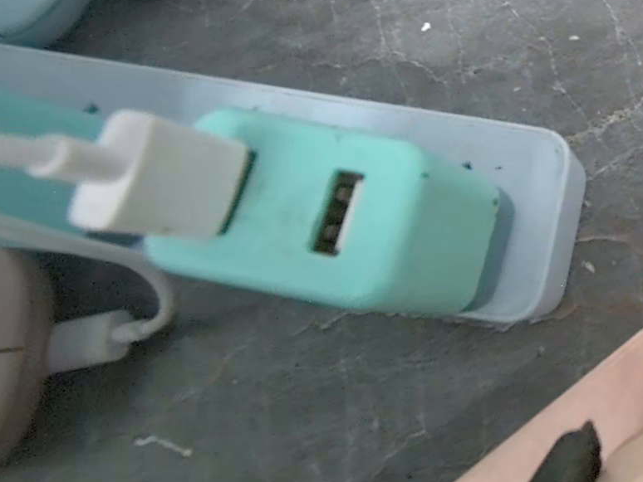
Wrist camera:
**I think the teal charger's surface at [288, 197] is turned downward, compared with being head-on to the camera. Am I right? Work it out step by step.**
Normal (right, down, forward): x=-0.53, y=-0.13, z=-0.84
Result: Nope.

